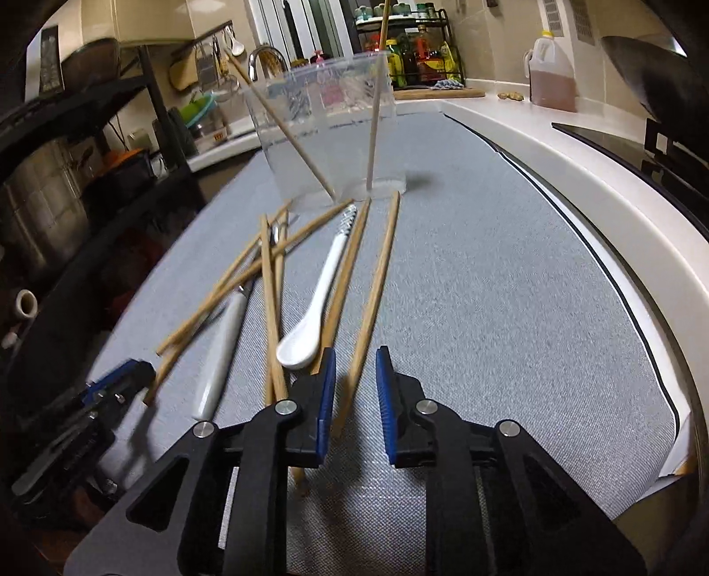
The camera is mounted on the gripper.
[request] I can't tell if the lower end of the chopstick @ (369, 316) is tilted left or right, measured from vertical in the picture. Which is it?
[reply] Left
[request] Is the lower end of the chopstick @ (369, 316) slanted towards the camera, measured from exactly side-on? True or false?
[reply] True
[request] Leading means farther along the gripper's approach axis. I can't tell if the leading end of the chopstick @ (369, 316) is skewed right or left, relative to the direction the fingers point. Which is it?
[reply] Right
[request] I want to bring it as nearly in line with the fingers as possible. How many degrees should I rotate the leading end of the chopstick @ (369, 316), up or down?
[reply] Turn it 32° down
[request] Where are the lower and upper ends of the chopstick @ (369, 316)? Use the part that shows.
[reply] (336, 438) and (399, 192)
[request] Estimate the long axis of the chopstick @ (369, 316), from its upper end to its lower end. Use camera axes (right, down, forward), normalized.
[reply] x=-0.23, y=0.70, z=-0.68
